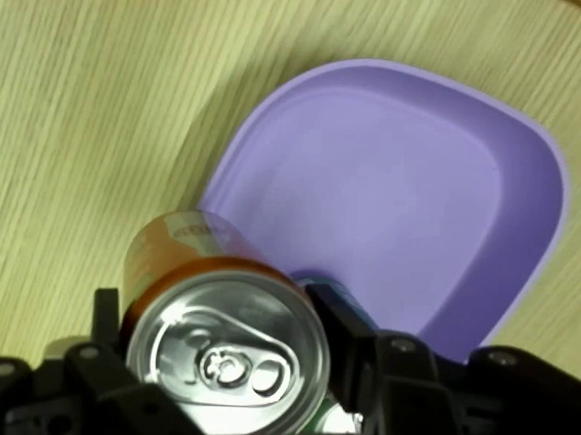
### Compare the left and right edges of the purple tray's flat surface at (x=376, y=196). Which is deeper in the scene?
The right edge.

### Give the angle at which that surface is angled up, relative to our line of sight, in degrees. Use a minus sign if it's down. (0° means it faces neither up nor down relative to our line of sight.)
-19

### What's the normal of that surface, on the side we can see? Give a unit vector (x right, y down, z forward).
x=0.31, y=0.33, z=-0.89

